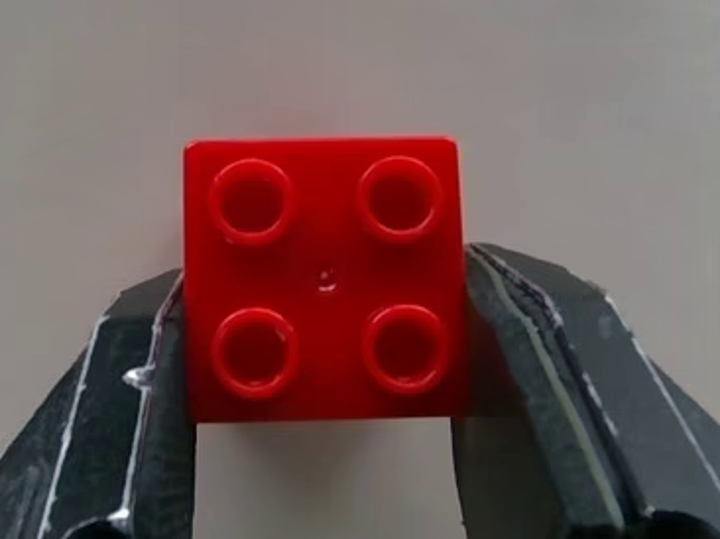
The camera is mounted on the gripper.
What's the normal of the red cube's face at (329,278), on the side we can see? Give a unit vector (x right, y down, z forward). (0.13, -0.01, -0.99)
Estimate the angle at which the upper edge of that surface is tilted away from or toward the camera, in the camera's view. 0 degrees
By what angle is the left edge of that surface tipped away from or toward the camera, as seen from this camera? toward the camera by 5 degrees
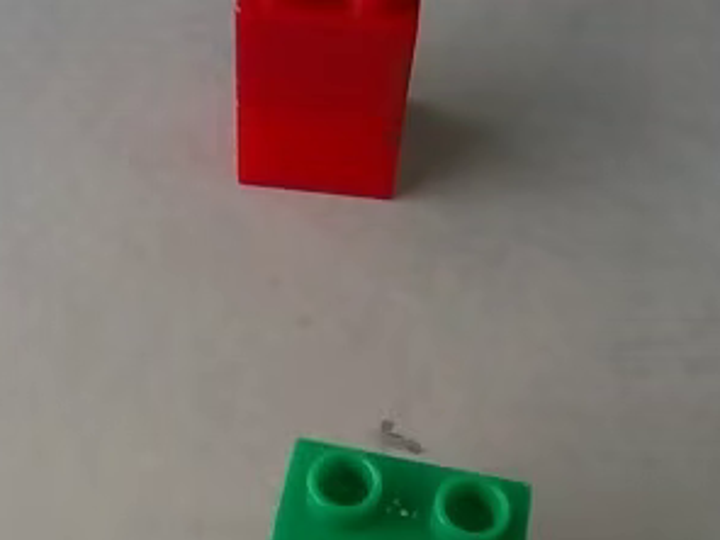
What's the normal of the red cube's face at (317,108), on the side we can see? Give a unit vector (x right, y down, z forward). (-0.11, 0.72, -0.69)
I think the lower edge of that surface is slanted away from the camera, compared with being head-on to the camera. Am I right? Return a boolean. true
